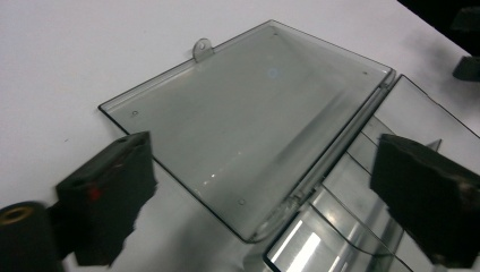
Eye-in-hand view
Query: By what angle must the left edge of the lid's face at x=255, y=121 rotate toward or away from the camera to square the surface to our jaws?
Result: Turn it 16 deg away from the camera
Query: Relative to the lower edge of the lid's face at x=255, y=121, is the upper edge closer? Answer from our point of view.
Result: Nope
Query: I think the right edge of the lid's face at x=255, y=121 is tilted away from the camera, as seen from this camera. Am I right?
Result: Yep
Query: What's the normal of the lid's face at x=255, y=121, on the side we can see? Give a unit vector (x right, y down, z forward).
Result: (0.27, -0.48, -0.84)
